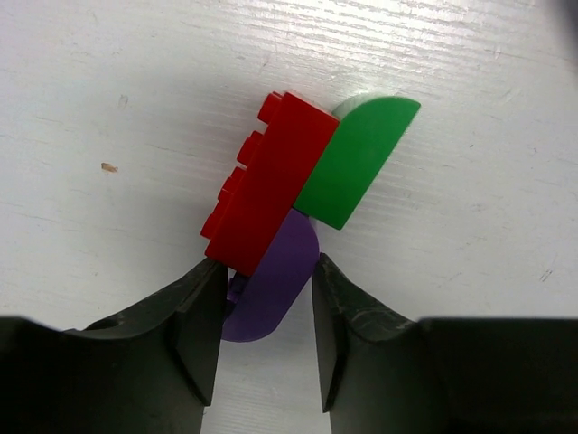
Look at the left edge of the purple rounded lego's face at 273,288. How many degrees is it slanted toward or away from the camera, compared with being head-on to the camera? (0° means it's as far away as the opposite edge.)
2° toward.

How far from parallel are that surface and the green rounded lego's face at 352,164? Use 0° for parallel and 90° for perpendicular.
3°.

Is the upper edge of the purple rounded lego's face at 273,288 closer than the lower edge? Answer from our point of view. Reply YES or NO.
YES

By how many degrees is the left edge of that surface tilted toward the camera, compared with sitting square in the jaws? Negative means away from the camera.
3

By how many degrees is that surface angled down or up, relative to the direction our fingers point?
27° up.

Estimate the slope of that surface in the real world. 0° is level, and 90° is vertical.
6°.

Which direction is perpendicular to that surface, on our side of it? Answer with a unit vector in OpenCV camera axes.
x=0.06, y=0.39, z=-0.92

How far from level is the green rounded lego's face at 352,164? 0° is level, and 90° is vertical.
8°.

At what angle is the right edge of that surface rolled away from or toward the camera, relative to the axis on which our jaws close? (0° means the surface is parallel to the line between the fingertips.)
6° away.

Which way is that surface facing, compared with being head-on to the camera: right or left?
Right.

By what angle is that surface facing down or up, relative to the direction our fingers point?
29° up.

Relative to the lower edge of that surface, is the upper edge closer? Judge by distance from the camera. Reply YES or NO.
YES

